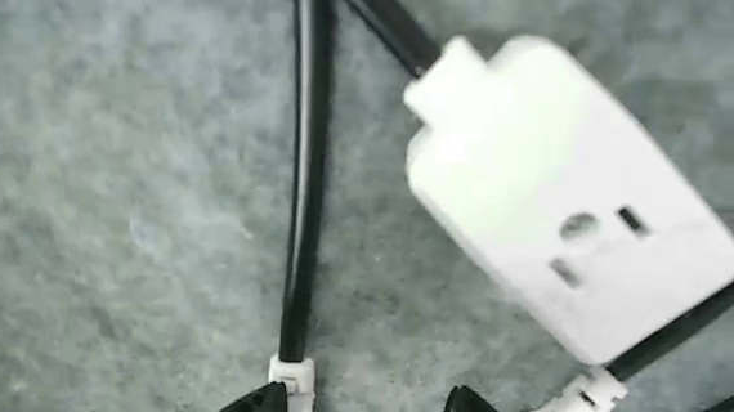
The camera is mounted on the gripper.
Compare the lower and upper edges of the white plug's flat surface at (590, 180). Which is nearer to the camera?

upper

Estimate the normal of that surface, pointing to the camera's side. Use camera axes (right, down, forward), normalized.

(0.01, 0.31, -0.95)

